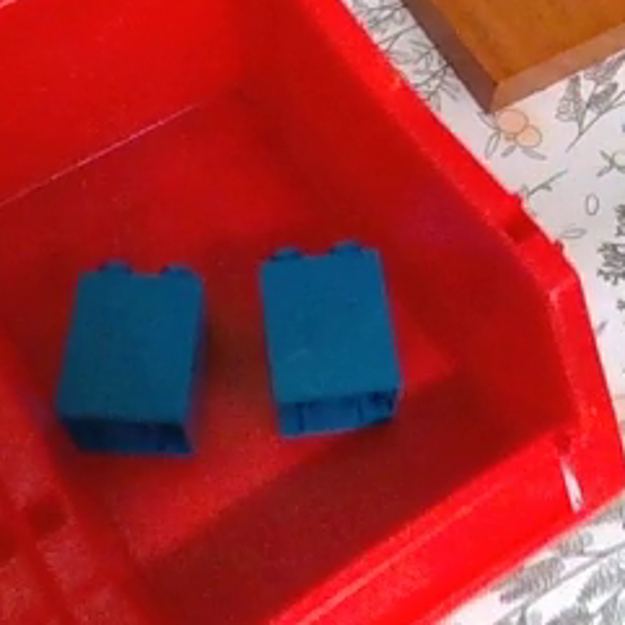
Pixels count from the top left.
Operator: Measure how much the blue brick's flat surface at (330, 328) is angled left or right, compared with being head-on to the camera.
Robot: Right by 1°.
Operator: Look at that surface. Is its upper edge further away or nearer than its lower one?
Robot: Further away.
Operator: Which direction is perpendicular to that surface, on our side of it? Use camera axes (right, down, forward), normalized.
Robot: (-0.01, -0.37, -0.93)
